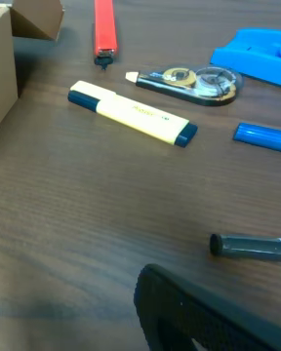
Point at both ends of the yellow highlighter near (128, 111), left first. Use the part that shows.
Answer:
(71, 88) and (192, 138)
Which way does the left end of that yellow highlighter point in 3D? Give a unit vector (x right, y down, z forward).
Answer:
x=-0.86, y=-0.49, z=0.18
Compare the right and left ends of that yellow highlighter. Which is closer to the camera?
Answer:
The right end
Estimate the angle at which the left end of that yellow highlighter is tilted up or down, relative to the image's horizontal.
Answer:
Up by 22 degrees
